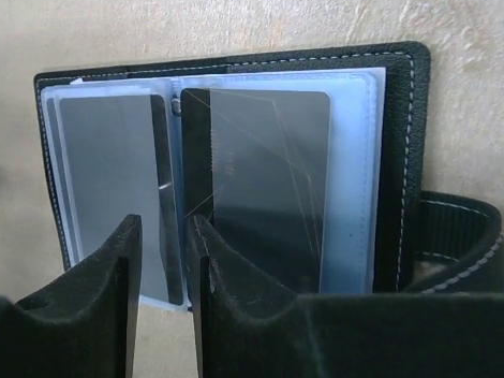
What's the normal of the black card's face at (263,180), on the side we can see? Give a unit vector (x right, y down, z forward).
x=-0.48, y=0.26, z=-0.84
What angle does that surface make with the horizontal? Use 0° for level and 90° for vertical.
4°
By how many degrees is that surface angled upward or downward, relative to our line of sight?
Down by 16°
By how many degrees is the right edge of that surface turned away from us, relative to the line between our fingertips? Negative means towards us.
-39
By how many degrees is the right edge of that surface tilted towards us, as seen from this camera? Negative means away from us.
28
